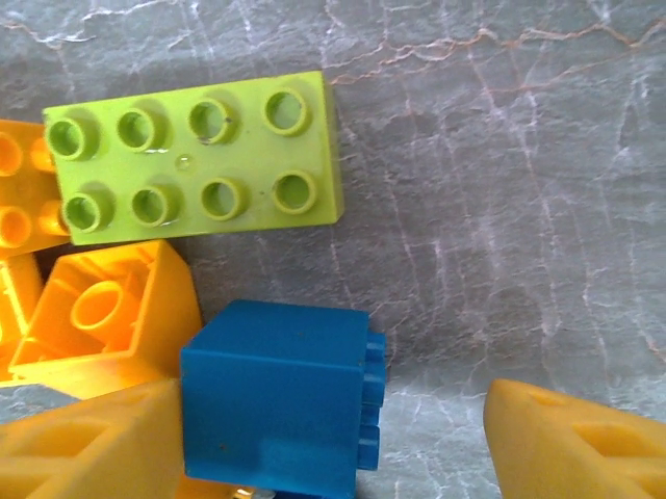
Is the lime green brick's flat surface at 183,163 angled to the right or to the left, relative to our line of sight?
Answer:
To the left
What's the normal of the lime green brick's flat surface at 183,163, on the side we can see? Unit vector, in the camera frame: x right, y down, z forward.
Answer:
x=-0.12, y=0.20, z=-0.97
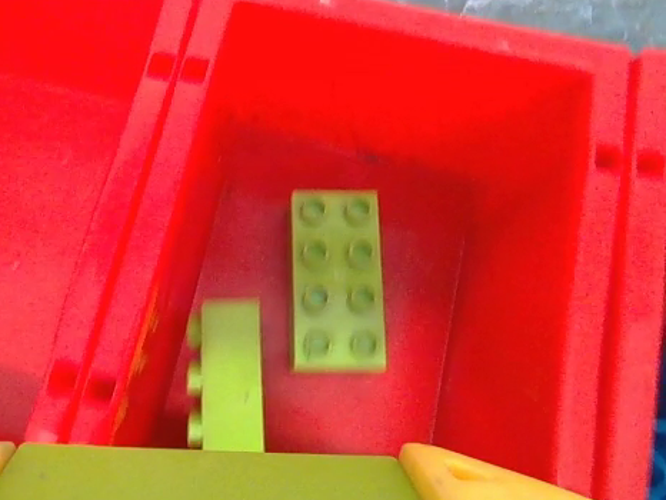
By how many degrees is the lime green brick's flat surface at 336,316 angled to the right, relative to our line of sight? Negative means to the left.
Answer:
11
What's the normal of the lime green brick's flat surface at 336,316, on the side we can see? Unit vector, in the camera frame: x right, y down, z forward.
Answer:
x=0.17, y=-0.24, z=-0.95
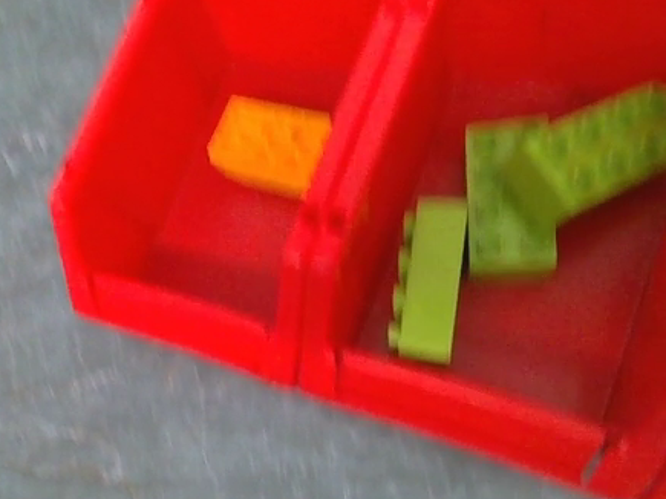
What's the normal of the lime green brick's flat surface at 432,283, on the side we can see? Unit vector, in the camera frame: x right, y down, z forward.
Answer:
x=-0.13, y=-0.37, z=-0.92
